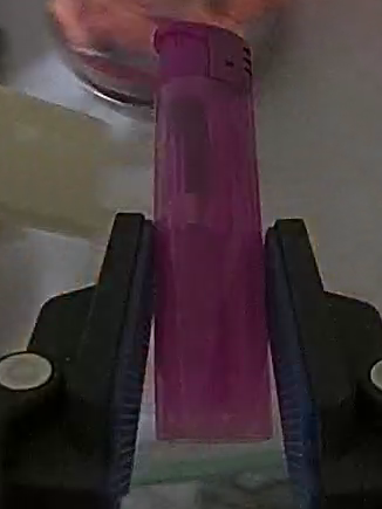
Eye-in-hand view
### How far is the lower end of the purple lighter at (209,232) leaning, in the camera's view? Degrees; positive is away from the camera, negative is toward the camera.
-20

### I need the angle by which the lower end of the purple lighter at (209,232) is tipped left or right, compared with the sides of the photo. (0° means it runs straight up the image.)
Right by 2°.

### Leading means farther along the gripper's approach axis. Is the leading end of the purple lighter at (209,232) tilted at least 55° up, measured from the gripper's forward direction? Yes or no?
No.

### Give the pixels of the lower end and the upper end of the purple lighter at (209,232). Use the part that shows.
(215,442) and (203,21)

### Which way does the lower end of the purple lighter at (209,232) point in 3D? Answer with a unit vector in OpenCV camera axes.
[0.02, 0.96, -0.29]

